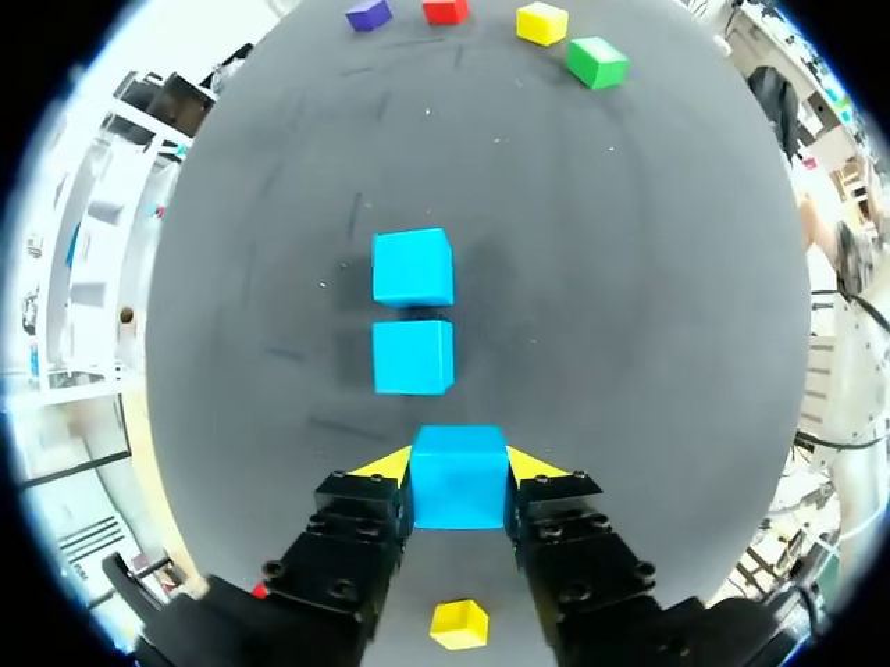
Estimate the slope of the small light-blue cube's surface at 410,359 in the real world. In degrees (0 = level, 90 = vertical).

0 degrees.

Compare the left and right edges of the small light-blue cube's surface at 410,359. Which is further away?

Left.

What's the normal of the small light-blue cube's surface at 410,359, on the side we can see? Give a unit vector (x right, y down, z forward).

x=-0.17, y=-0.01, z=-0.99

